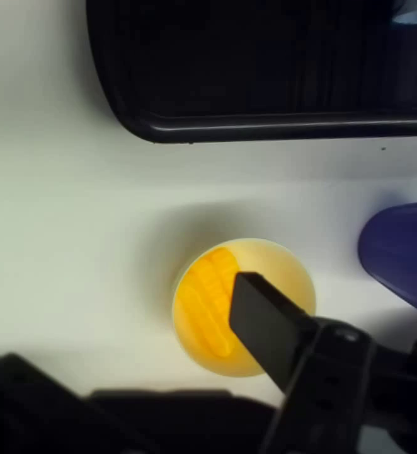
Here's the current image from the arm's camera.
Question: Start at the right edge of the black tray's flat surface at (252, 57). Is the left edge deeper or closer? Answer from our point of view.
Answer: closer

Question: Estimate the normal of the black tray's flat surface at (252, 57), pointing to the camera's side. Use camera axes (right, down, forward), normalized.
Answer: (0.39, 0.15, -0.91)

